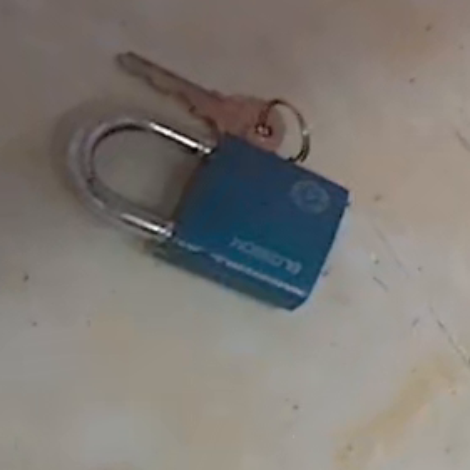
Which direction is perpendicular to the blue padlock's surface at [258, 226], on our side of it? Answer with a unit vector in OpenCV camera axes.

x=0.36, y=-0.40, z=-0.85

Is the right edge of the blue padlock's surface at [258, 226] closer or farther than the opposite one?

Farther.

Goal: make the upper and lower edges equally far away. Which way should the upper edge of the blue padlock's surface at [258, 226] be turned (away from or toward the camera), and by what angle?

Turn it toward the camera by 25 degrees.

